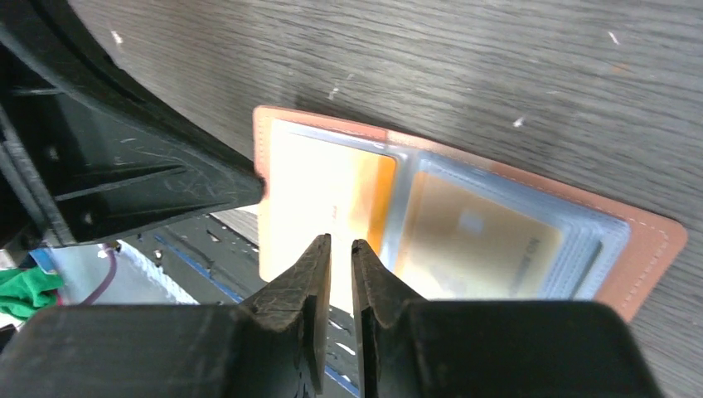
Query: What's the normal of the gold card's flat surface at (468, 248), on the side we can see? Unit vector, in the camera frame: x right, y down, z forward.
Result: (-0.58, 0.26, -0.77)
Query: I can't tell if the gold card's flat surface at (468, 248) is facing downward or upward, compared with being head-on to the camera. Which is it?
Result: downward
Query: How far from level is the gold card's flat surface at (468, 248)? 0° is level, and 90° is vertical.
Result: 5 degrees
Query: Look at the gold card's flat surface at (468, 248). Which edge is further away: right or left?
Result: the left edge
